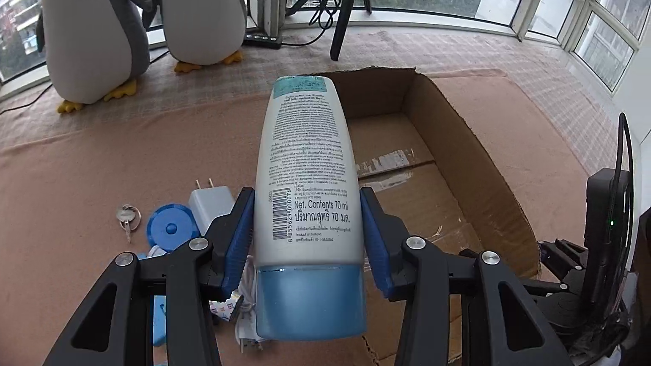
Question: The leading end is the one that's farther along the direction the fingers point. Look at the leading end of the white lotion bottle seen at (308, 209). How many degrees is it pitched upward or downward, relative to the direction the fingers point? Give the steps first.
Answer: Ends: upper (304, 75); lower (313, 340)
Axis, lower to upper (right, down, forward): [-0.06, -0.92, 0.39]
Fingers: [-0.07, -0.47, 0.88]
Result: 39° up.

